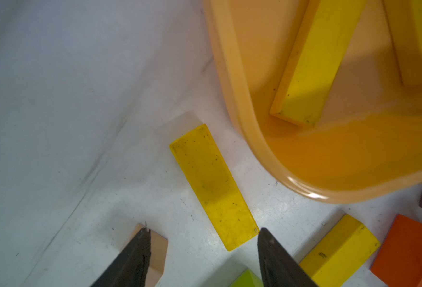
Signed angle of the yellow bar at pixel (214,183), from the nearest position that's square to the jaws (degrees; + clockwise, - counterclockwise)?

-27

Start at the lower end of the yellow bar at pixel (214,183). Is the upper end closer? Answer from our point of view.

yes

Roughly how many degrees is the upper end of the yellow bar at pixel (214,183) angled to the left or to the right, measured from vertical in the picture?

26 deg left

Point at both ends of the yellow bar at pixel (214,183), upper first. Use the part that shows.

(188,132) and (243,243)

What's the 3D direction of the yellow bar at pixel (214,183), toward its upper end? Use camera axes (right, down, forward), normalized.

x=-0.44, y=-0.87, z=-0.23

